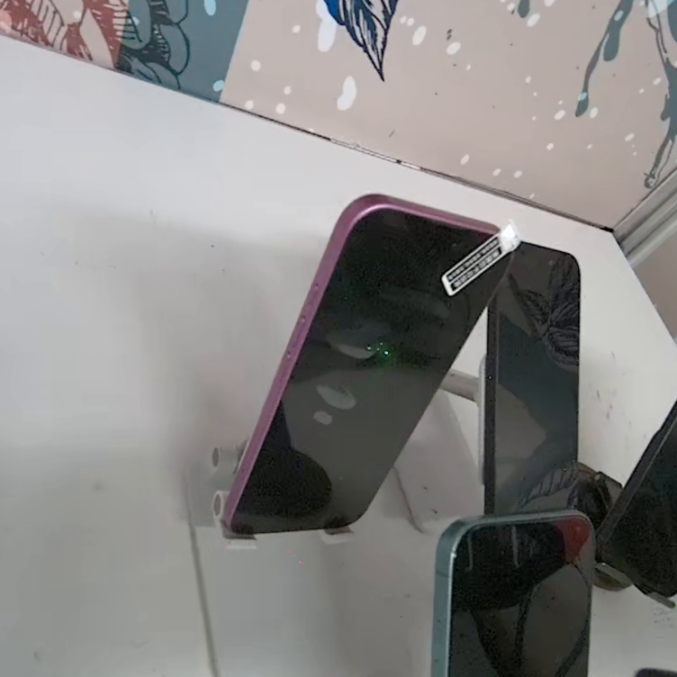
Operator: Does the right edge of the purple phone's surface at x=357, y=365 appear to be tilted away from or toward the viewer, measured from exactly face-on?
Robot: Away
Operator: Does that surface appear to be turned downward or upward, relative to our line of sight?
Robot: Down
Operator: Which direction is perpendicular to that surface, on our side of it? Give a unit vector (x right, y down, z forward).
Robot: [0.40, 0.59, -0.70]
